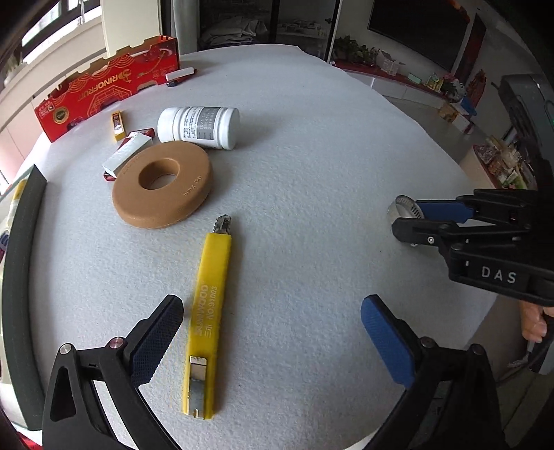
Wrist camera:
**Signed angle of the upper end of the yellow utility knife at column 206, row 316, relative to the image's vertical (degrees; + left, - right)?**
-8

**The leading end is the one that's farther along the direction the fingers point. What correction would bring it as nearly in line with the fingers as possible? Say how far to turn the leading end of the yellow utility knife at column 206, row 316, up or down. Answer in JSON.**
{"turn": "down", "degrees": 45}

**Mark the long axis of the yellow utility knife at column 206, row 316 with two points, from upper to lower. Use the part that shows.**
column 224, row 214 and column 197, row 418

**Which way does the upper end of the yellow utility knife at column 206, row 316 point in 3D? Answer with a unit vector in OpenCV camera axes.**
[0.05, -0.84, 0.54]

